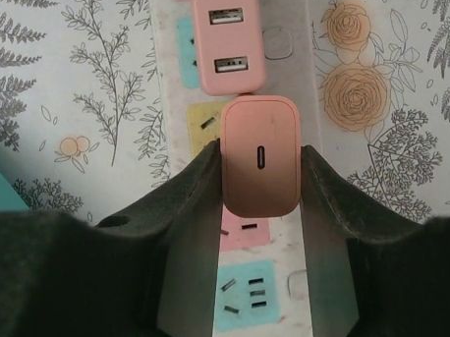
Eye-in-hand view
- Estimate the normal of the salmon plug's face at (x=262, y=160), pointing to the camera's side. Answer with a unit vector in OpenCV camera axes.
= [-0.05, 0.20, -0.98]
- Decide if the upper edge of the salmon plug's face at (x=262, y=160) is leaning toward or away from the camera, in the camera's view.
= Toward
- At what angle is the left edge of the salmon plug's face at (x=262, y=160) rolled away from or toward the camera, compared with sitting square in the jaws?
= 4° toward
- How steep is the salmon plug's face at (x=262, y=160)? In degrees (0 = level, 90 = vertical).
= 3°
